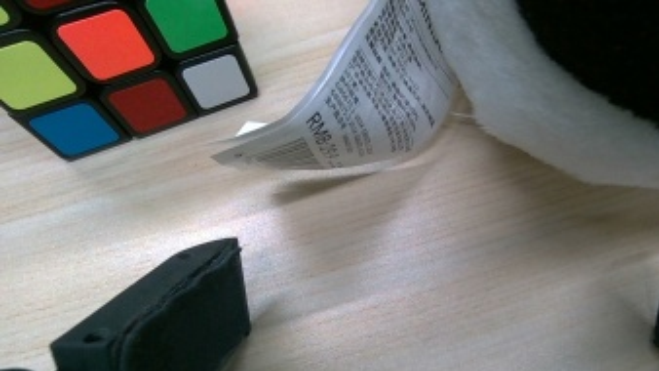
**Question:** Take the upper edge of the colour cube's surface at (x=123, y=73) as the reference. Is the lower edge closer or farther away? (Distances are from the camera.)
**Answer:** Farther away

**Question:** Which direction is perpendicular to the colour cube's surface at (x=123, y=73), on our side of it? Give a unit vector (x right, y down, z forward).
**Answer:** (0.36, 0.75, -0.55)

